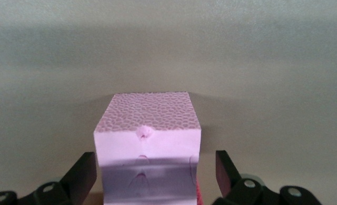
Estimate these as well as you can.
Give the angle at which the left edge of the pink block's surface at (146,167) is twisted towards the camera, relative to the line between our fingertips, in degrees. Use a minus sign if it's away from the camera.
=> 0
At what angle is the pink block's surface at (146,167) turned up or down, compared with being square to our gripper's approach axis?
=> Down by 8 deg
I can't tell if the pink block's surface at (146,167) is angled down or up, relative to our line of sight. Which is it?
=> Down
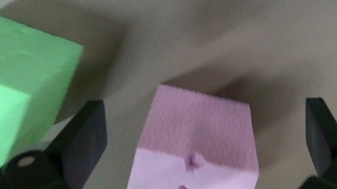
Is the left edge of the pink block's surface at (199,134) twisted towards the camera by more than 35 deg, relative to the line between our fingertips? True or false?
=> False
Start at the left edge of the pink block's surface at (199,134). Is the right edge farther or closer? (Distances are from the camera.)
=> Farther
